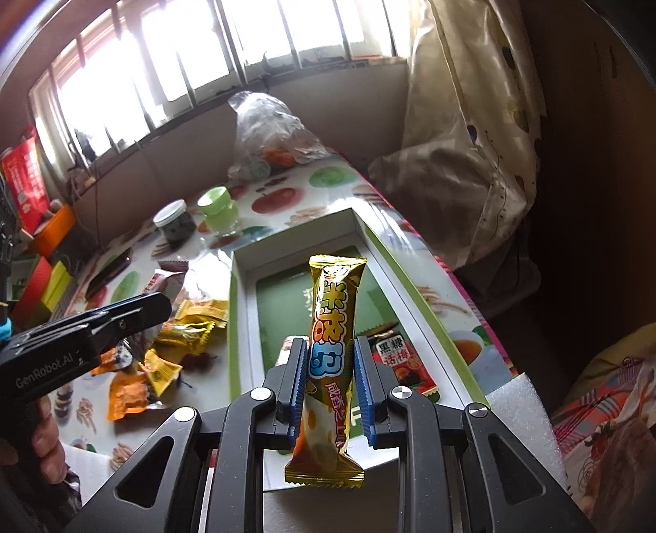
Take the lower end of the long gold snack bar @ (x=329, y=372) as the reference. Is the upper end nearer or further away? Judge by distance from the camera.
further away

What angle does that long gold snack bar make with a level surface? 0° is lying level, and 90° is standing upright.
7°

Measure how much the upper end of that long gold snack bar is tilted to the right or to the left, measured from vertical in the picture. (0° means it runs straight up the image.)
right by 5°

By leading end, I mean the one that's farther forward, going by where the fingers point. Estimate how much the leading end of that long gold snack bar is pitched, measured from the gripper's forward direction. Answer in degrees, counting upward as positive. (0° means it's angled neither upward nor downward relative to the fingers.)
40

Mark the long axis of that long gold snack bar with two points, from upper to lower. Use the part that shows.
(x=339, y=256) and (x=318, y=485)

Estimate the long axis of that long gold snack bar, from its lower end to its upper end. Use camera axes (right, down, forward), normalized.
[0.09, -0.78, 0.62]

